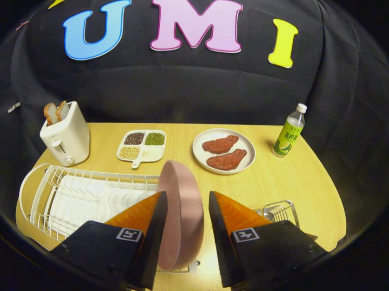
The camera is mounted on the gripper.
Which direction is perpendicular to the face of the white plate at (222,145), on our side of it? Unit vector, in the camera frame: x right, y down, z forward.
(0.03, -0.68, -0.73)
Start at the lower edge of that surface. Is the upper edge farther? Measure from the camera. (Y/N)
Y
